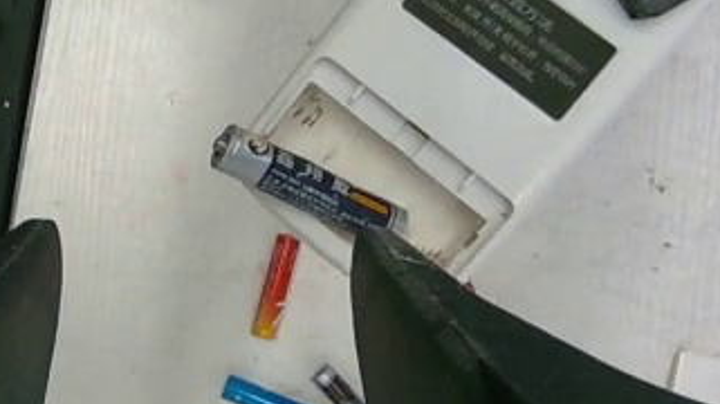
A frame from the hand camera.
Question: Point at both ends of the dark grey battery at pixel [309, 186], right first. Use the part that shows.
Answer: [405, 231] and [215, 142]

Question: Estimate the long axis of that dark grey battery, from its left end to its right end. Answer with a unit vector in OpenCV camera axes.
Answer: [0.87, 0.40, 0.29]

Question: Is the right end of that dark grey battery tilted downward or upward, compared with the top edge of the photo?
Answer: downward

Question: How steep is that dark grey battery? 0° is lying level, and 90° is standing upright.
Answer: 10 degrees

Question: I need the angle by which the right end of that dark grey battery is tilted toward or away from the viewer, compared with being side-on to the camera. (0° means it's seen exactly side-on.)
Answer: away from the viewer by 13 degrees

